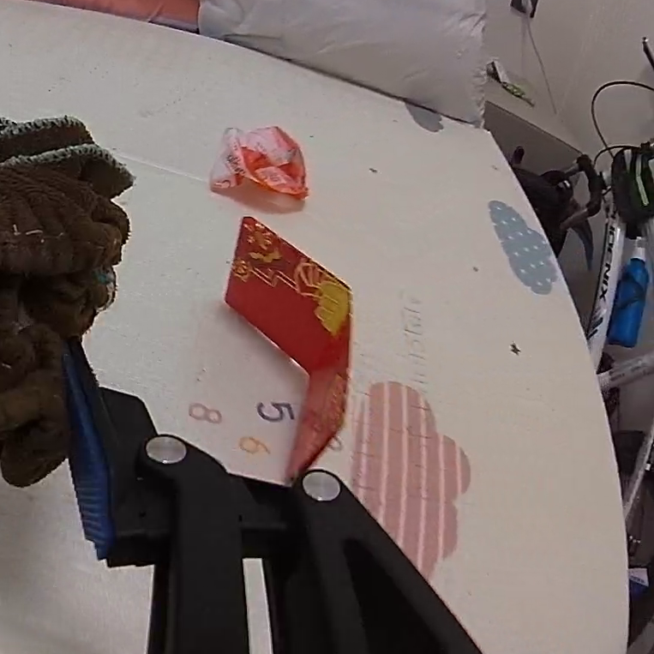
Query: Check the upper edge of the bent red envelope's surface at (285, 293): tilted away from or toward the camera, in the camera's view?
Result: Toward.
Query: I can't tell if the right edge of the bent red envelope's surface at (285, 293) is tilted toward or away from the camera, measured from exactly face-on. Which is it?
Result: Toward.
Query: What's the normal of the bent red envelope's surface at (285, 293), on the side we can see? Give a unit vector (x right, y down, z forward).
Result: [-0.53, 0.54, -0.65]
